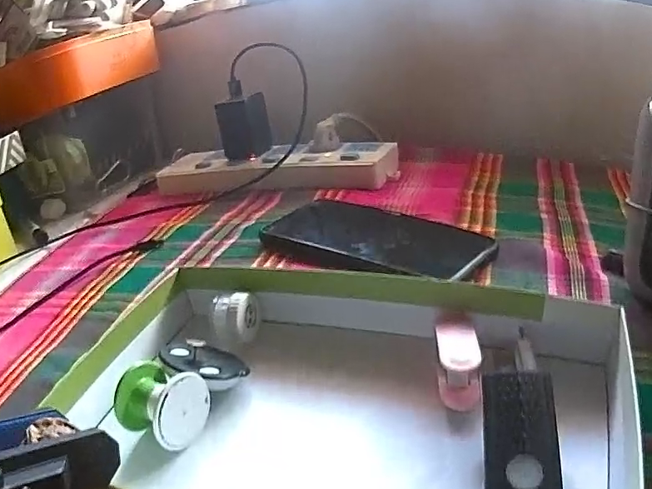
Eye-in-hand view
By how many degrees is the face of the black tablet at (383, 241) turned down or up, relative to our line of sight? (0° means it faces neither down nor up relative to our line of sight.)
up by 64 degrees
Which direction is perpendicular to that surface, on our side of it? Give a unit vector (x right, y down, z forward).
x=-0.12, y=-0.89, z=-0.44
